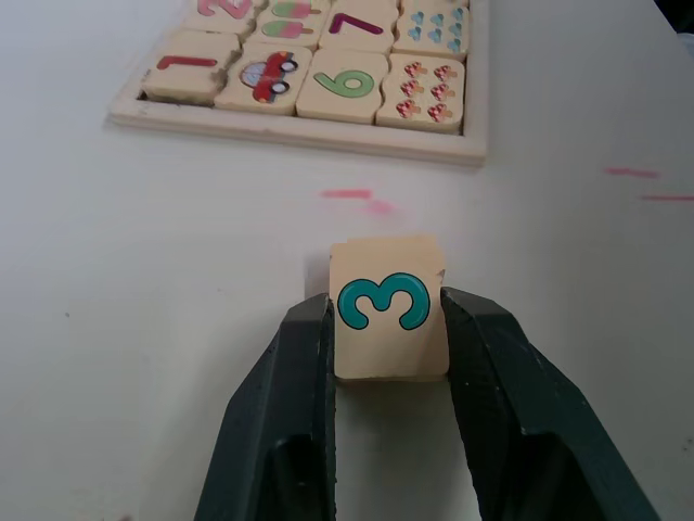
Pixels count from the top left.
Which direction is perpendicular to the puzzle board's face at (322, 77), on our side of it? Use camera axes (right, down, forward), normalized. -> x=0.01, y=-0.50, z=-0.87
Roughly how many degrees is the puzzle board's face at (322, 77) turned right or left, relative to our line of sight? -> 3 degrees left
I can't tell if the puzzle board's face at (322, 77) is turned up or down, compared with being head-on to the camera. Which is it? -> up
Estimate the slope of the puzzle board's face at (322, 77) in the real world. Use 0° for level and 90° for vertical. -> 1 degree
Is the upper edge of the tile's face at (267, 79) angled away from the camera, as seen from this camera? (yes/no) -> yes
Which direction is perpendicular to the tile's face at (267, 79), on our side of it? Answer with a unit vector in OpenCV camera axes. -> x=0.00, y=-0.51, z=-0.86
